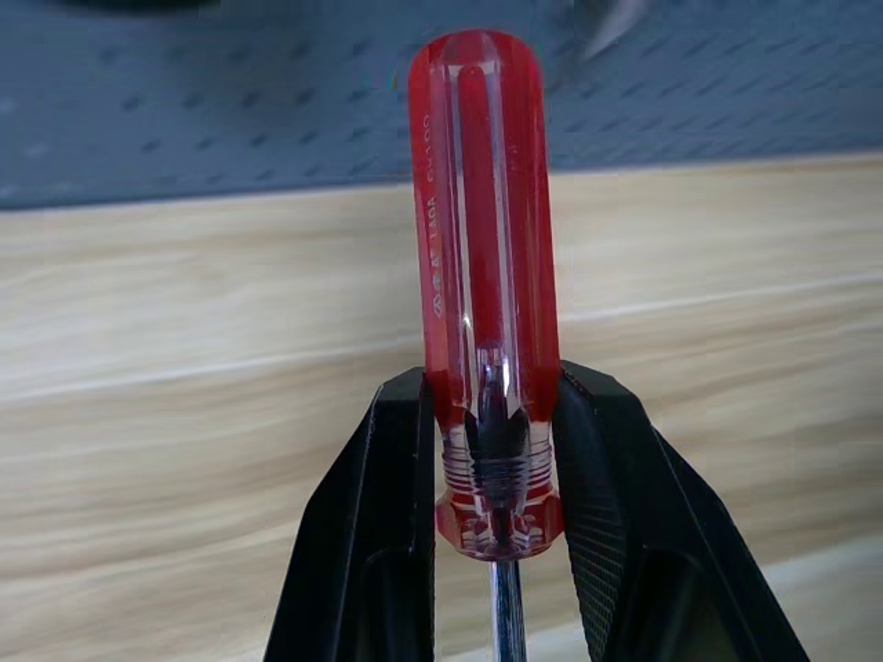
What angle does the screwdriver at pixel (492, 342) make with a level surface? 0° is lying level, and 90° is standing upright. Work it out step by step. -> Ends: lower (507, 661); upper (475, 30)
Axis, upper to lower (right, down, forward): [0.07, 0.99, 0.16]
Up: [0.14, -0.44, -0.89]
Result: 34°
